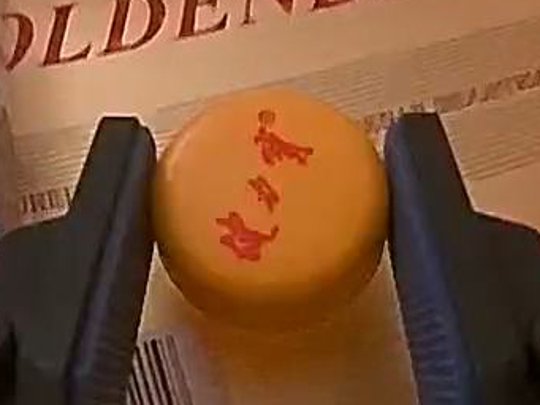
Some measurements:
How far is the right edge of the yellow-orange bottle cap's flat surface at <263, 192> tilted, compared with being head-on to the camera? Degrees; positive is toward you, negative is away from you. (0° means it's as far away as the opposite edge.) 1
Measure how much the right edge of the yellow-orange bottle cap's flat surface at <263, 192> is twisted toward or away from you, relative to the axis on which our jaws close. Toward by 1°.
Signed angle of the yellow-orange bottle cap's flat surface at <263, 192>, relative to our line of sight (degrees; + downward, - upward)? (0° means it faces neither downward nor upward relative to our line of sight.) -24
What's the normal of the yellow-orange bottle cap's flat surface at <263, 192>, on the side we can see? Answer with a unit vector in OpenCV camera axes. (-0.01, -0.39, -0.92)
